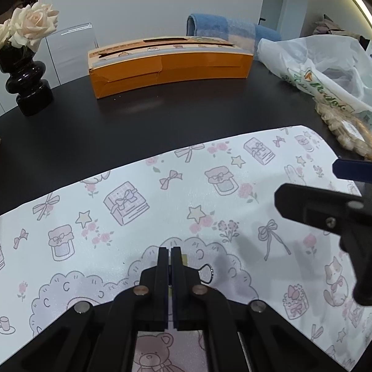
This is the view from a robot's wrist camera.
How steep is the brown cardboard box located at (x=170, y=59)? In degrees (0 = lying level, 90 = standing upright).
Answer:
0 degrees
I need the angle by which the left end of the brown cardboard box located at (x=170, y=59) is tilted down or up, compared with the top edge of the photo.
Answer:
5 degrees down
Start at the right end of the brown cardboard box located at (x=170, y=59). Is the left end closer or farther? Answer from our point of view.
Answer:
closer
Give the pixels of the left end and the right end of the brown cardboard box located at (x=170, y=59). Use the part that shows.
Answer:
(x=89, y=75) and (x=253, y=61)
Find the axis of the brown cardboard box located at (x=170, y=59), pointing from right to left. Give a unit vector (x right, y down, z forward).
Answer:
(-0.92, 0.28, -0.28)
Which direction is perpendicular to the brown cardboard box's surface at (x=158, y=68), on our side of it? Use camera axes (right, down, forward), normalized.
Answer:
(0.40, 0.80, -0.46)
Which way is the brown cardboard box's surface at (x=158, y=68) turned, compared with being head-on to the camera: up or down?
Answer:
down
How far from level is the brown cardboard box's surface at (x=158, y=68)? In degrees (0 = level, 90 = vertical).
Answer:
90 degrees
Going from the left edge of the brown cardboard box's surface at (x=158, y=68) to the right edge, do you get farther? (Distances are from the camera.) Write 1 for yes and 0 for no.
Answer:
1
